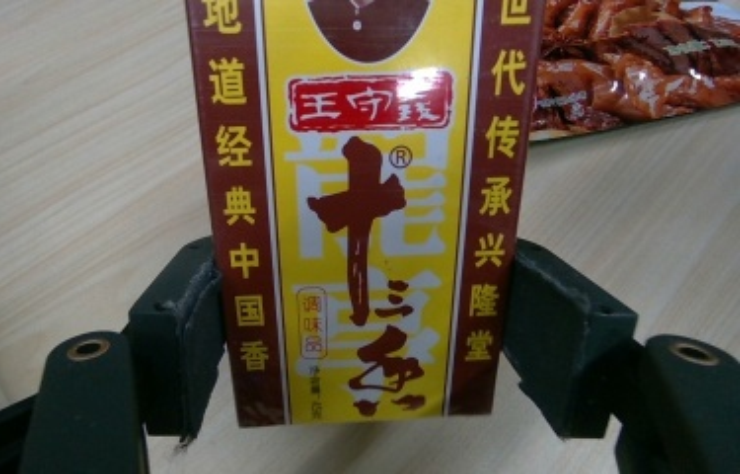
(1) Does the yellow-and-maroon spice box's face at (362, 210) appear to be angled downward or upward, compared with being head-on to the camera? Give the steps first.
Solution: Normal (right, down, forward): x=0.12, y=0.33, z=-0.94
Result: down
